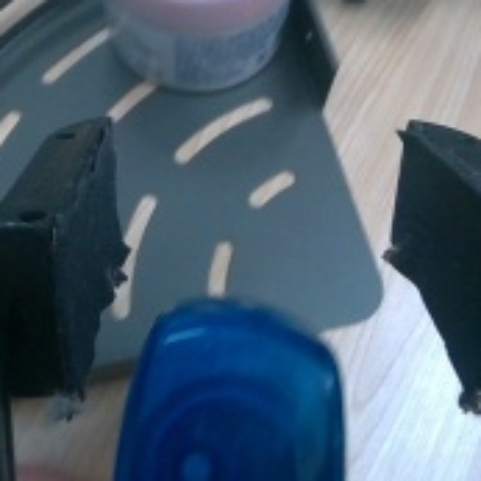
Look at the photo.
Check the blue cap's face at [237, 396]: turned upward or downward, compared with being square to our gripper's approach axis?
up
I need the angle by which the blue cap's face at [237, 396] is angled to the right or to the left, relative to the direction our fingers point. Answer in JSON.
{"direction": "left", "degrees": 3}
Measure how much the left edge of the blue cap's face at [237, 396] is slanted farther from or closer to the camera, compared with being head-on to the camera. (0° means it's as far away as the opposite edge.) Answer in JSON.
{"direction": "closer", "degrees": 1}
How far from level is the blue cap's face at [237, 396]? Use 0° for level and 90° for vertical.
3°
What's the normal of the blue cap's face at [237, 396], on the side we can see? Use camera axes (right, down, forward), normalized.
(0.02, -0.30, -0.96)
